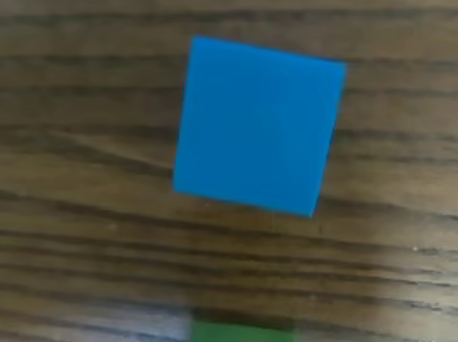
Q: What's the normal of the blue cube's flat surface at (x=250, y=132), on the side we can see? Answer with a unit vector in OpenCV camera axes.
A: [-0.06, 0.11, -0.99]
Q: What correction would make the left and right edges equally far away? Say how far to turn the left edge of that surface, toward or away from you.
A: Turn it 1 degree toward me.
